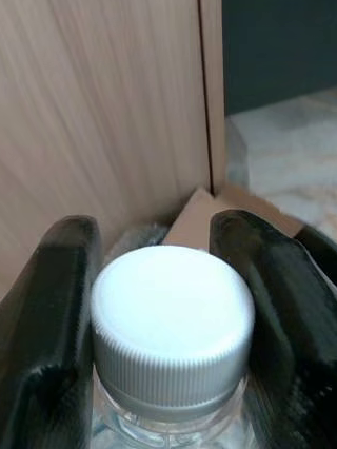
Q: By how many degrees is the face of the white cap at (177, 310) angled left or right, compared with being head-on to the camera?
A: Left by 2°.
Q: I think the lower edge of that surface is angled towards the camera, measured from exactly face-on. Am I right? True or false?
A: True.
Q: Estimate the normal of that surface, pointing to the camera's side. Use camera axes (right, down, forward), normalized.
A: x=-0.04, y=-0.80, z=-0.60
